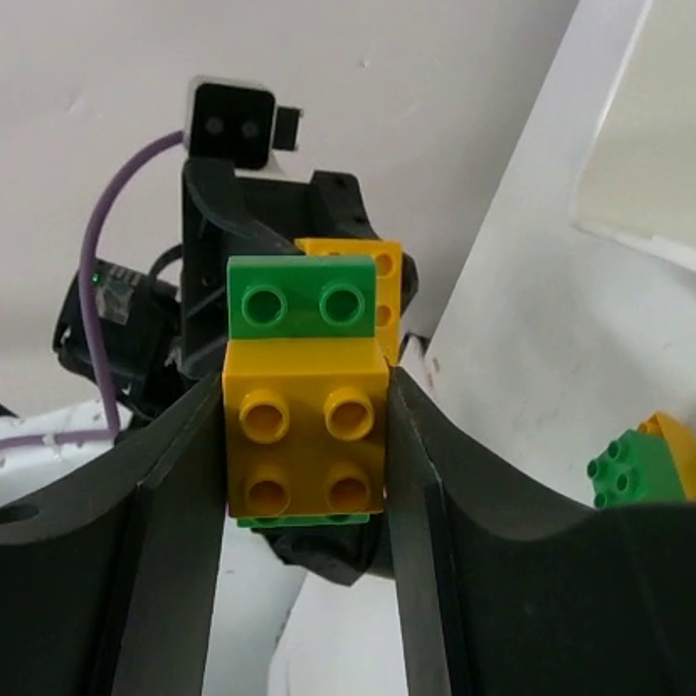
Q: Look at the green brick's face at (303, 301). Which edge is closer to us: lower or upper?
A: Upper.
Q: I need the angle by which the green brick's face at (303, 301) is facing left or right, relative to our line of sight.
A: Right by 2°.
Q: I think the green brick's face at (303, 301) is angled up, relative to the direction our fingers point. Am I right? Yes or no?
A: Yes.
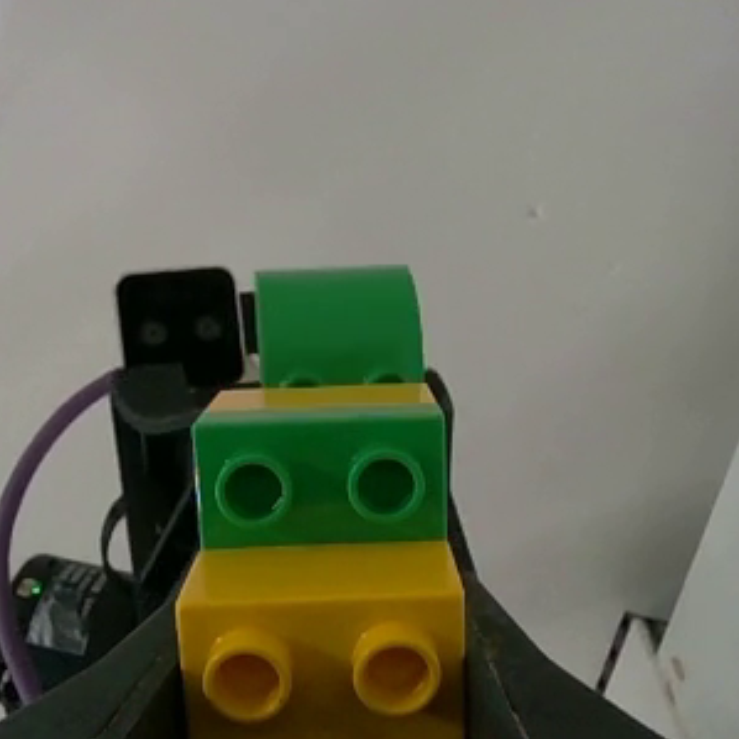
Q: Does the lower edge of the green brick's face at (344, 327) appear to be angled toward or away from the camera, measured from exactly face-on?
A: Toward.
